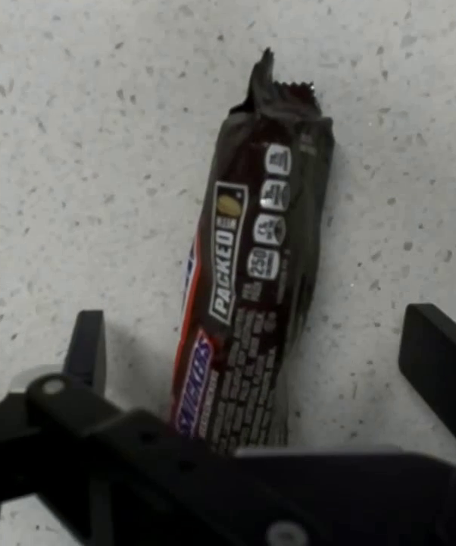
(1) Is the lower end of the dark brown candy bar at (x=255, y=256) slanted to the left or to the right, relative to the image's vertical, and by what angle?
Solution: left by 11 degrees
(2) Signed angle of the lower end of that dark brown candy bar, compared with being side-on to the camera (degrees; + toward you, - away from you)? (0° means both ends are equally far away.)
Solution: -6
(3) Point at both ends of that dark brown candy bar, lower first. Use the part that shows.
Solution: (x=216, y=450) and (x=295, y=53)
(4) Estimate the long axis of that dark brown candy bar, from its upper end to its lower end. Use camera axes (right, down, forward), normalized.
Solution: x=-0.19, y=0.97, z=0.14
